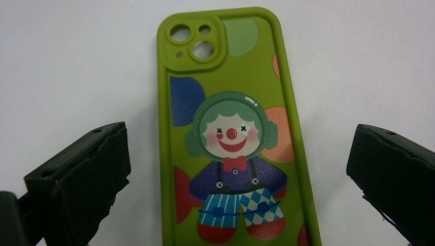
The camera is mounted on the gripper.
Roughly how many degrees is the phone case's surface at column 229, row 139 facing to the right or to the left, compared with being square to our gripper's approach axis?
1° left

